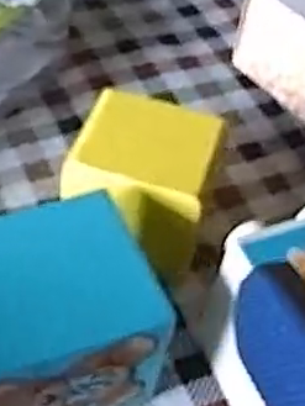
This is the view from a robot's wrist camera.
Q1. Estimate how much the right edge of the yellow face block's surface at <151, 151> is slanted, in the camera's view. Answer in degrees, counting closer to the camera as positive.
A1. -6

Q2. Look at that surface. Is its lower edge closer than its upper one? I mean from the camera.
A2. yep

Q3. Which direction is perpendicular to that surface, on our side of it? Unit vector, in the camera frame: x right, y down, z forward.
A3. [0.09, -0.64, -0.77]

